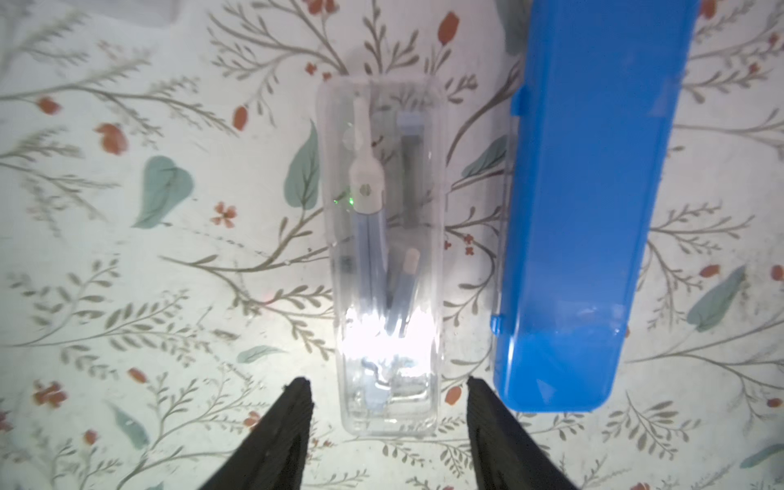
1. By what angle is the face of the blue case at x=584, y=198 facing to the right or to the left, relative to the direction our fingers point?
To the right by 1°.
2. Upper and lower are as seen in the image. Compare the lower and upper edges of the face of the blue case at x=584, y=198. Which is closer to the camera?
The upper edge.
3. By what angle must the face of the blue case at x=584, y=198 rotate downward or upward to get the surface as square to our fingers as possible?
Turn it downward by 12°.
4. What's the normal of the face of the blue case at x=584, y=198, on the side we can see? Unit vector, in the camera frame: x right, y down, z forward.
[0.02, 0.26, -0.96]
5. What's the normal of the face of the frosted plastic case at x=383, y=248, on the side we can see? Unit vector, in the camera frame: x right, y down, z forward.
[0.03, 0.28, -0.96]
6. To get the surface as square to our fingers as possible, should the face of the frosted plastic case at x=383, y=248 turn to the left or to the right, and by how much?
Turn it to the left by 1°.
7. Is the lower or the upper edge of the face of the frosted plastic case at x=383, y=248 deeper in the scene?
The lower edge.
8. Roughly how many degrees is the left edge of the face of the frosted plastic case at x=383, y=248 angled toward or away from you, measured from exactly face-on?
0°.
